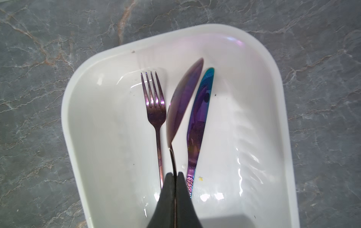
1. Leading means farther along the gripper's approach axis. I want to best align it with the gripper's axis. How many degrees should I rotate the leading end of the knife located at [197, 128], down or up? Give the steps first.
Ends: upper [207, 67]; lower [186, 196]
Axis, lower to upper (right, down, forward): [0.15, -0.97, -0.17]
Fingers: [-0.05, -0.48, 0.88]
Result: turn it down by 72°
